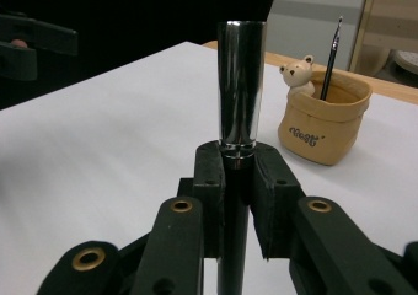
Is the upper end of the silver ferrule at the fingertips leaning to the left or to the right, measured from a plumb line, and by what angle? 4° right
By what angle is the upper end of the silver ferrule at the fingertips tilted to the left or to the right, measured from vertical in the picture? 3° right
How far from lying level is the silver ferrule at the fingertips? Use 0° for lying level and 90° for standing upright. 73°
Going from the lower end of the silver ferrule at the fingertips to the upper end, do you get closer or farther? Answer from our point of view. Closer
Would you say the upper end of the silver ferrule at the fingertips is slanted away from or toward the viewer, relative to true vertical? Away
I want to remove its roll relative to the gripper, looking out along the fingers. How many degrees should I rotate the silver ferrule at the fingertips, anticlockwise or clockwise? 0°
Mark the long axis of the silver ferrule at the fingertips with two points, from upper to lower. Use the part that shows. column 244, row 21 and column 236, row 167
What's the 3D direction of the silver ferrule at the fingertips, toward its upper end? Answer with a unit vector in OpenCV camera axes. [0.01, -0.92, -0.39]
